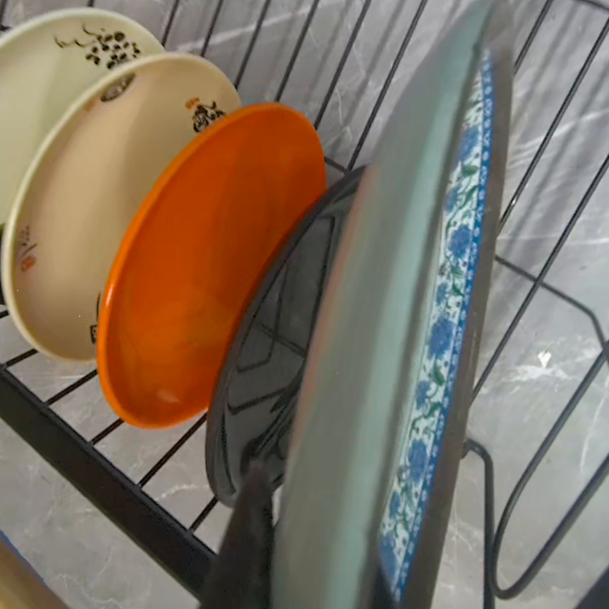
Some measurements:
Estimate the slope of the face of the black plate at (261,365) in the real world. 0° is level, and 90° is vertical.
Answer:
77 deg
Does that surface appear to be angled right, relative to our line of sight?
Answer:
yes
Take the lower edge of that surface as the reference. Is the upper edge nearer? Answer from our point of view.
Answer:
yes
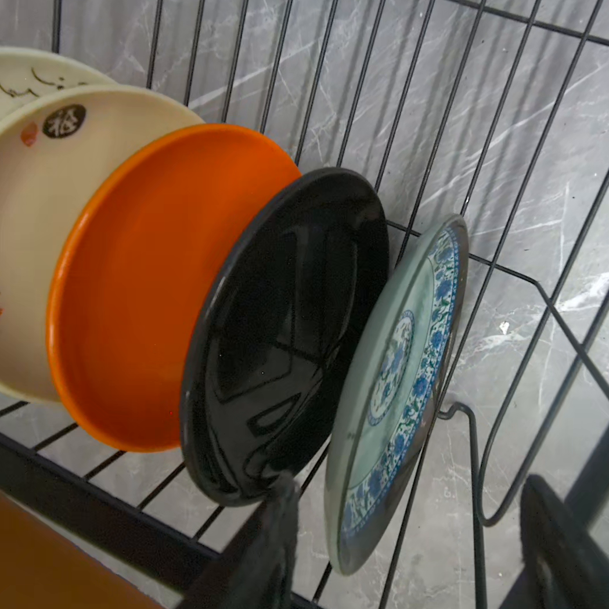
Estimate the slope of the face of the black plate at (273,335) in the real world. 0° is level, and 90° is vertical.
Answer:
81 deg
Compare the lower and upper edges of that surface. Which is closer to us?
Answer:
upper
